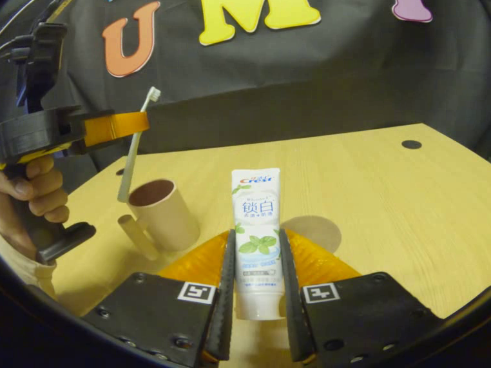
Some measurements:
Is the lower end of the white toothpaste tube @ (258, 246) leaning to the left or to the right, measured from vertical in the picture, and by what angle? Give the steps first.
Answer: Ends: lower (263, 320); upper (254, 168)
Result: right by 3°
